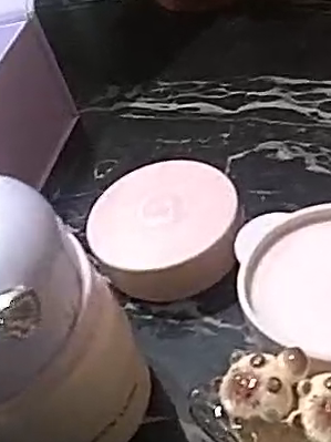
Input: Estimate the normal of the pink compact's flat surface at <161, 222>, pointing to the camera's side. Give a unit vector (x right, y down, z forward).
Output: [-0.25, -0.66, -0.71]
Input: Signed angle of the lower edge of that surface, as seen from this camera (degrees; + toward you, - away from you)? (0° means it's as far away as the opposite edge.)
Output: 43
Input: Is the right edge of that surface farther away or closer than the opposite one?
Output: Closer
